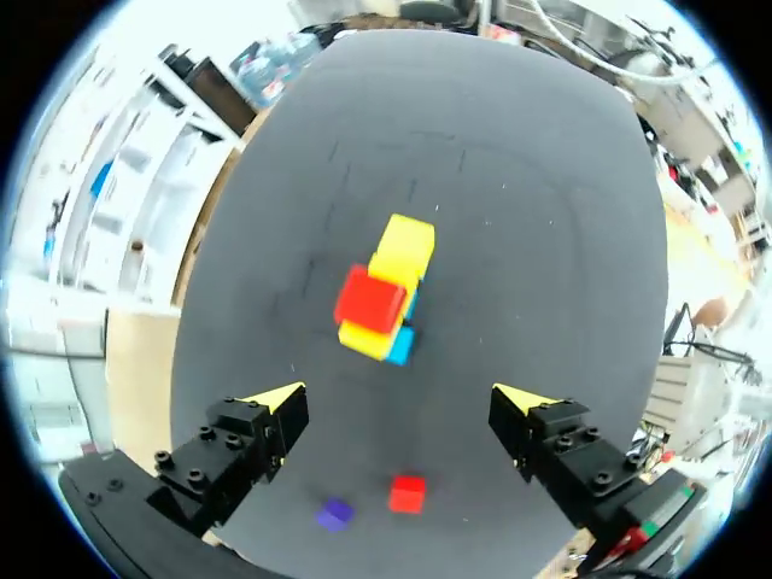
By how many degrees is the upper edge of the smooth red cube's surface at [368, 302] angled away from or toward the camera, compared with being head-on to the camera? 11 degrees away
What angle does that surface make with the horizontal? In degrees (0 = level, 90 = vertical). 5 degrees
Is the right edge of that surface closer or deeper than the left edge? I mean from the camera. closer
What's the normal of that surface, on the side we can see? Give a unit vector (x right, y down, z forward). (-0.11, -0.24, -0.96)
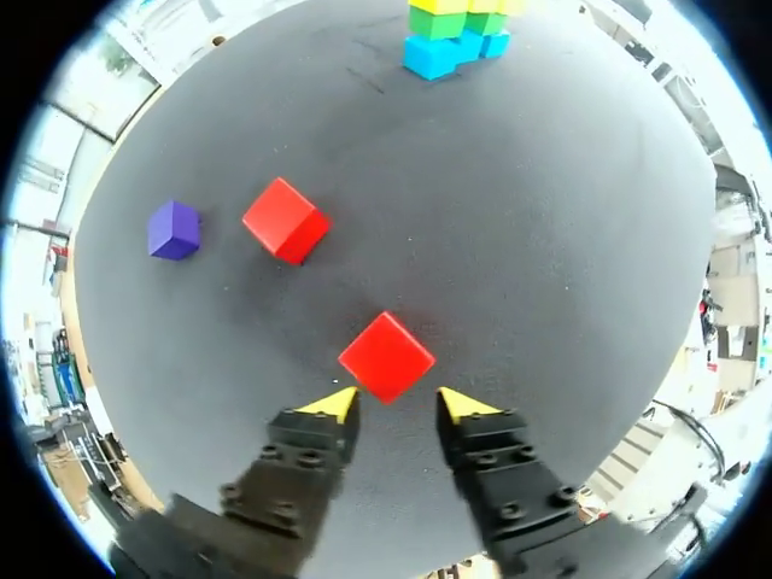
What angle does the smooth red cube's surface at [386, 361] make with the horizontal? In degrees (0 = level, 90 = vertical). 3 degrees
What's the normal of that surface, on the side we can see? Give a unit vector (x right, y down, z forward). (-0.08, -0.03, -1.00)
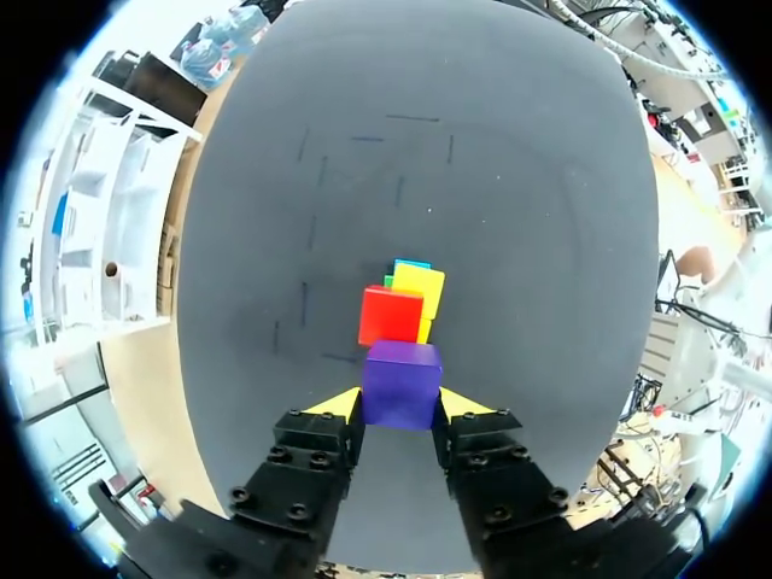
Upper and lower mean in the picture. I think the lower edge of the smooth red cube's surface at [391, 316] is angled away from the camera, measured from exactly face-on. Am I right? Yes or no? yes
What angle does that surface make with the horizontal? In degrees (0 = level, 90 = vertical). 2 degrees
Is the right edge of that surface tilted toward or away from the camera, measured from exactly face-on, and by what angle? 6 degrees toward
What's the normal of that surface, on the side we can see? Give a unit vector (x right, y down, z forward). (-0.12, 0.08, -0.99)
